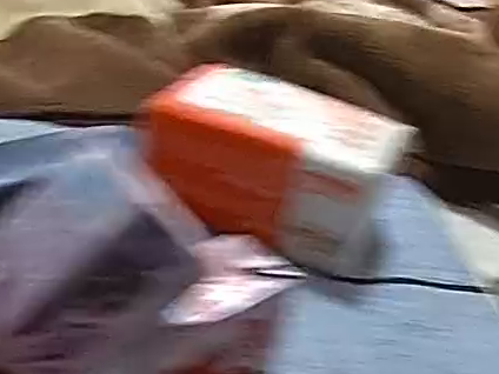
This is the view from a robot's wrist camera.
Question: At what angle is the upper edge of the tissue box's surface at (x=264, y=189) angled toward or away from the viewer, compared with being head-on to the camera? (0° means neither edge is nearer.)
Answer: 23° toward

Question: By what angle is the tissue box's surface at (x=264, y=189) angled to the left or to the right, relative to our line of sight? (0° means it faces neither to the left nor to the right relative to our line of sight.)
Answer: 19° left

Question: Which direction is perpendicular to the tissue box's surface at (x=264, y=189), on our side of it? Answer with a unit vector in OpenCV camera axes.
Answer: (-0.32, 0.36, -0.87)

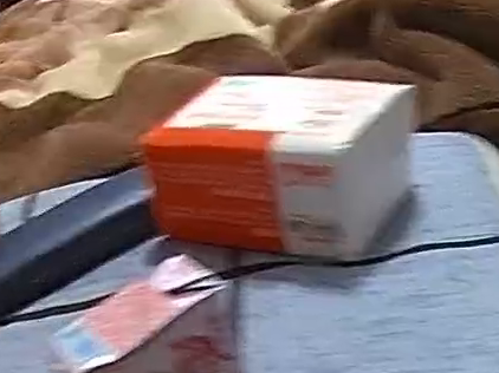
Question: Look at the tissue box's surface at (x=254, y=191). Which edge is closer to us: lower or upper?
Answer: upper

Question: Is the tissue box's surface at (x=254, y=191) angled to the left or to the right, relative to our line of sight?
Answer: left

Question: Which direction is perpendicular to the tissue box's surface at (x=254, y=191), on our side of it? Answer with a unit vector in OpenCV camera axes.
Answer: (-0.49, 0.49, -0.72)

